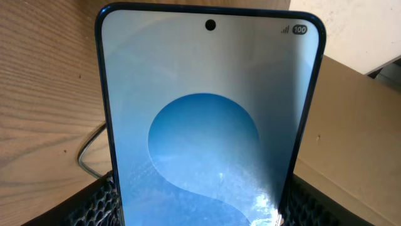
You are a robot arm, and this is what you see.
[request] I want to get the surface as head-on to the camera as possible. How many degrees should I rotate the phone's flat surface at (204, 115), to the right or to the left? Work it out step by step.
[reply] Normal (right, down, forward): [-0.02, 0.33, -0.94]
Result: 0°.
